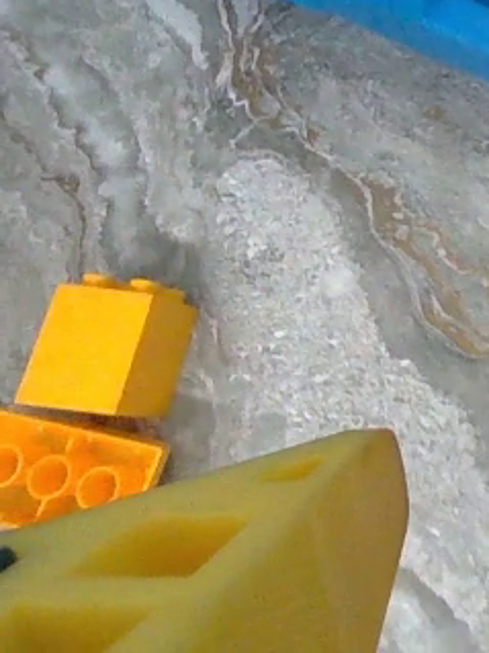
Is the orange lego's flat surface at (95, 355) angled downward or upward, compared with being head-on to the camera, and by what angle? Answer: 9° upward.
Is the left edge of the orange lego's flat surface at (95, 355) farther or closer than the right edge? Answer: Farther.
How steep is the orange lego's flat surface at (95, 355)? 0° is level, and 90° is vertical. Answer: 1°.
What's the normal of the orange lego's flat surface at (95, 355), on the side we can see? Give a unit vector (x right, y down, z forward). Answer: (-0.40, -0.15, -0.90)
